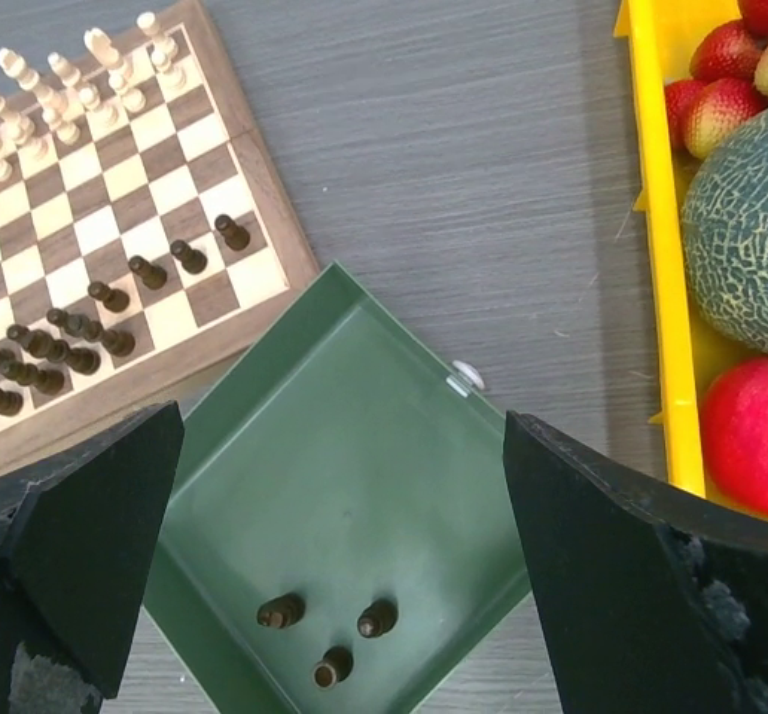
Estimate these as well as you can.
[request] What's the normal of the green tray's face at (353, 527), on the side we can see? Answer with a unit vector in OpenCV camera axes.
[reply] x=-0.16, y=-0.27, z=-0.95
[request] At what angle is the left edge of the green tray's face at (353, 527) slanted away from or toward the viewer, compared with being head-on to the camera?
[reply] 12 degrees away from the viewer
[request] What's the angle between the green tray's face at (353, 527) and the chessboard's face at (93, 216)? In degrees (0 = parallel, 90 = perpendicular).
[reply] 1 degree
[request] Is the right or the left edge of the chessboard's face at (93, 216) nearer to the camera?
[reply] the right edge
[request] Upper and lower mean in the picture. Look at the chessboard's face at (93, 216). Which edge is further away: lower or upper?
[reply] the upper edge
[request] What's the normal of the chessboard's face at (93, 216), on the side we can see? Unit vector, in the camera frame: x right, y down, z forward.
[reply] x=-0.17, y=-0.25, z=-0.95
